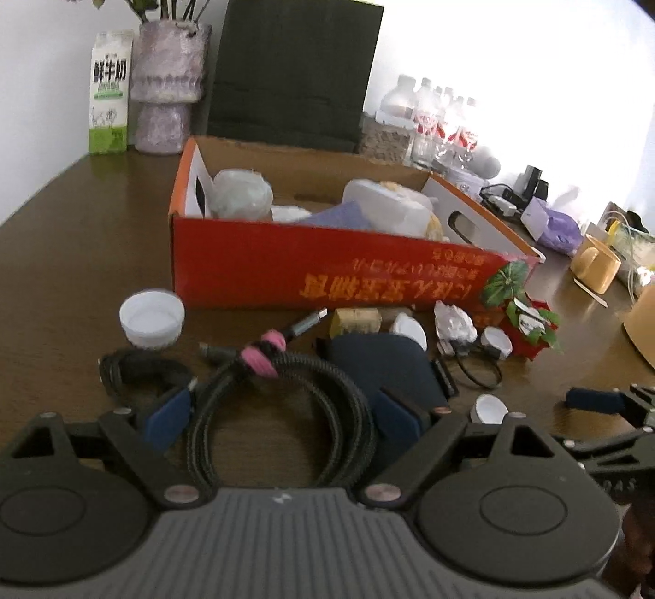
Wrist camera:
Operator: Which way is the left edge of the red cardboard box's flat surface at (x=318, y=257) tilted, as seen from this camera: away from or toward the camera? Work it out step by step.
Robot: Normal (right, down, forward): (0.26, 0.66, -0.71)
Result: Toward.
